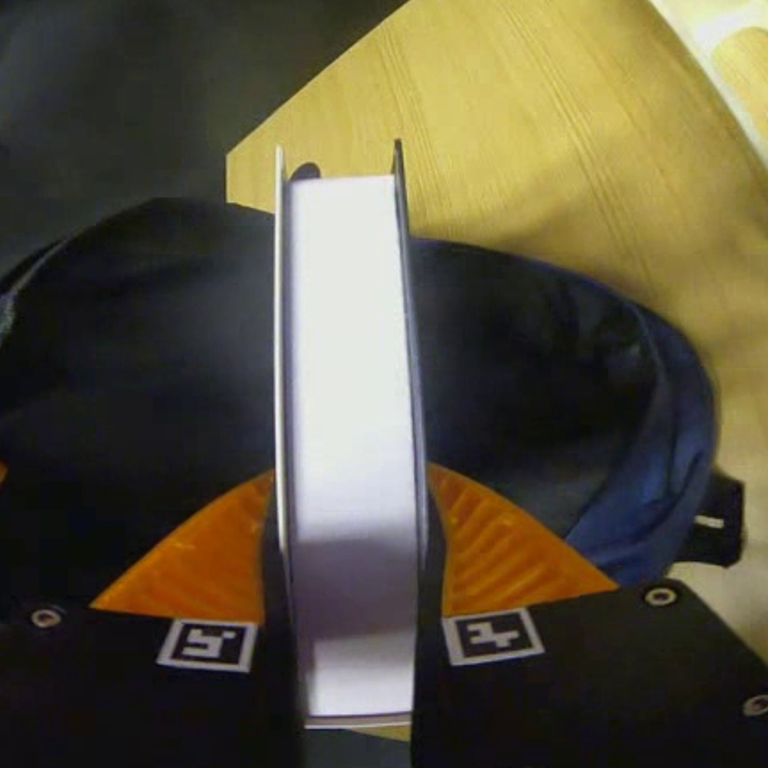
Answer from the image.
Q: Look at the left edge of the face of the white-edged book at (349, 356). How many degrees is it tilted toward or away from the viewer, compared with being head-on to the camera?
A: 0°
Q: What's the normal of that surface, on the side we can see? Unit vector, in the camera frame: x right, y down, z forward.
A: (0.05, -0.14, -0.99)
